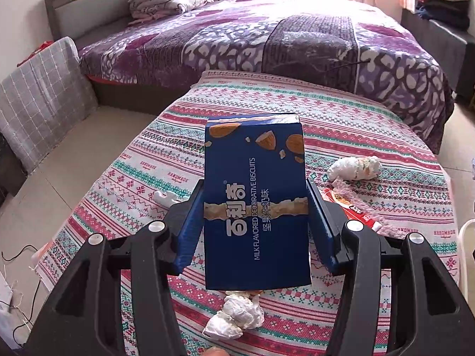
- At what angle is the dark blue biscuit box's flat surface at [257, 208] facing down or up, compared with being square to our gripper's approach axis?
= Up by 33 degrees
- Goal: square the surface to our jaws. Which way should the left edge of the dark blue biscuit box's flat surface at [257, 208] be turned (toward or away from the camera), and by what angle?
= Turn it toward the camera by 1 degree
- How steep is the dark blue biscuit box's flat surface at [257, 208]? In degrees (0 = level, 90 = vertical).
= 31 degrees
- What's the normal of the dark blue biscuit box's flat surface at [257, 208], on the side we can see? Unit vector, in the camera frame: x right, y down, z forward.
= (-0.09, -0.10, -0.99)
